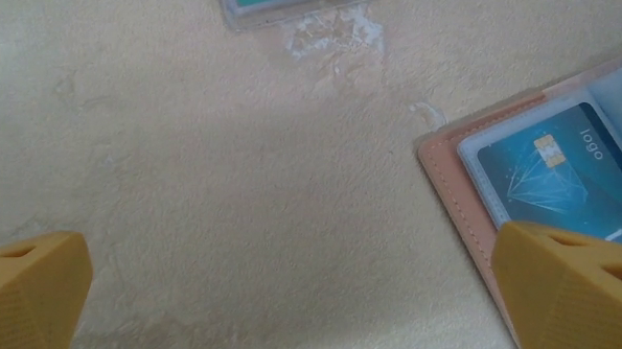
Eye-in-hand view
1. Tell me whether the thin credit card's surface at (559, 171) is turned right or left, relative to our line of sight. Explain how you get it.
Normal (right, down, forward): (0.10, -0.12, -0.99)
Result: Right.
